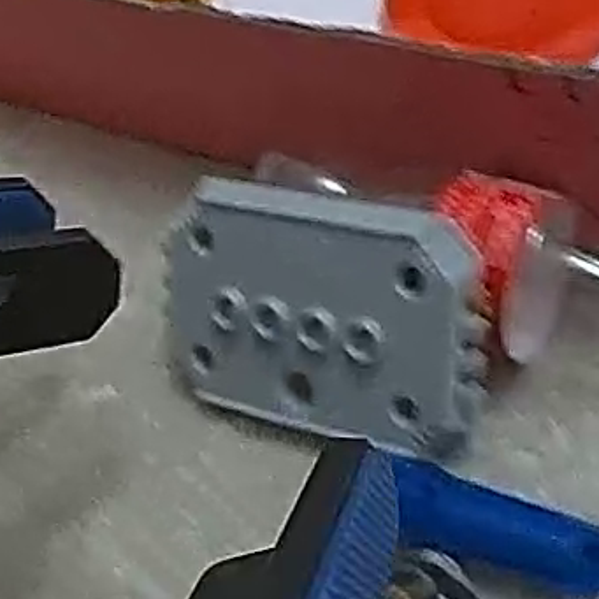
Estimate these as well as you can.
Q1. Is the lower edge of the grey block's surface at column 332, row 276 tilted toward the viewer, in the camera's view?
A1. No.

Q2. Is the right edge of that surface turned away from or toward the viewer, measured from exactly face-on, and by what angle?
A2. 34 degrees toward.

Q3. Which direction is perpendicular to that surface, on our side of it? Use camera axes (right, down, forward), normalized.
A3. [-0.57, 0.20, -0.80]

